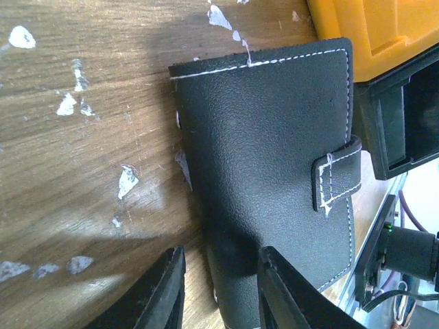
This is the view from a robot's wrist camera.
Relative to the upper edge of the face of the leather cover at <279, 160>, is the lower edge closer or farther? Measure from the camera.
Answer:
Farther.
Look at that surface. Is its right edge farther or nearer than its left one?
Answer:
Farther.
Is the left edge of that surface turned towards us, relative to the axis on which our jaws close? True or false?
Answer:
True.
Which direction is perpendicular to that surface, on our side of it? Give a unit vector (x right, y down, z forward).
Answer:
(0.49, 0.23, -0.84)
